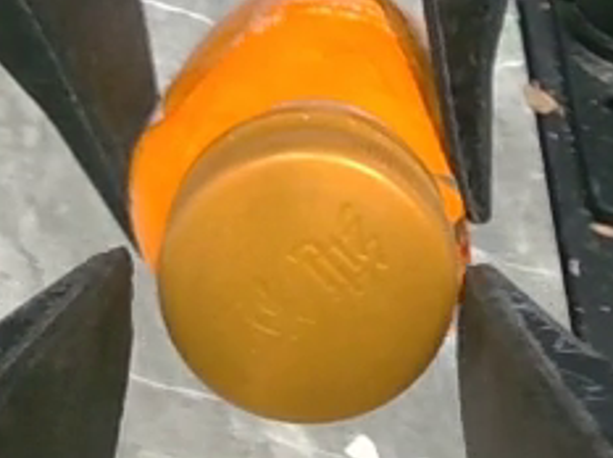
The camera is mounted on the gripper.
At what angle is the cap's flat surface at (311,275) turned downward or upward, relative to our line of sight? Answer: 20° down
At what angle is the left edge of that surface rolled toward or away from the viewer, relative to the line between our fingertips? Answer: 0°
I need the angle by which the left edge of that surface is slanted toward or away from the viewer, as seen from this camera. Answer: 2° away
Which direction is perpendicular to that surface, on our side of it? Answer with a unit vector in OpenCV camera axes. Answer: [-0.03, 0.30, -0.95]
